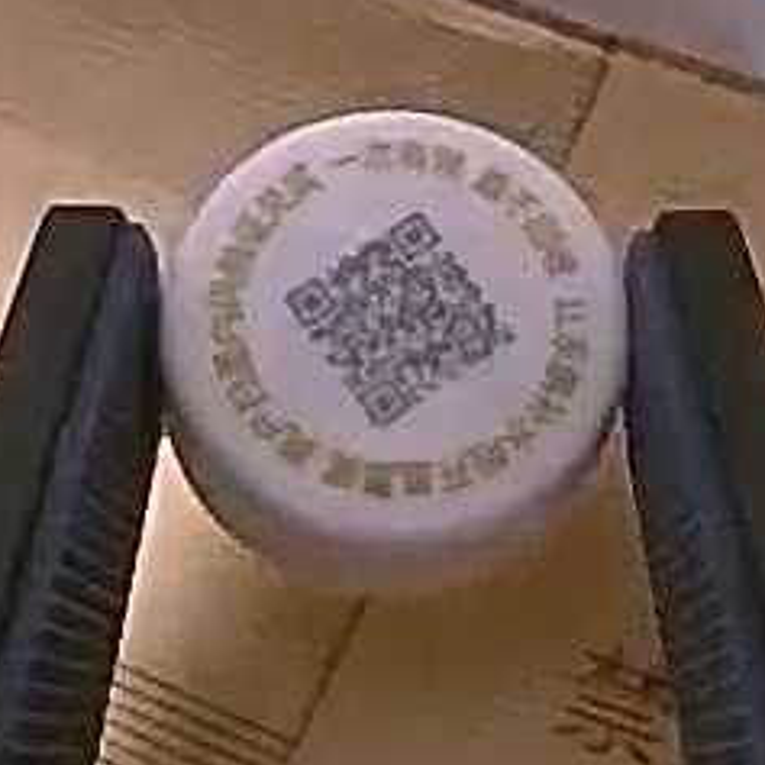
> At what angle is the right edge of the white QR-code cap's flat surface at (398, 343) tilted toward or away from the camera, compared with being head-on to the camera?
toward the camera by 5 deg
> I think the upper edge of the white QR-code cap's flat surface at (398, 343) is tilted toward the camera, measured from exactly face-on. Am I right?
no
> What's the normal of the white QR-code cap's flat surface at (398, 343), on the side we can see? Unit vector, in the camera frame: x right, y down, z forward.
x=-0.09, y=-0.26, z=-0.96
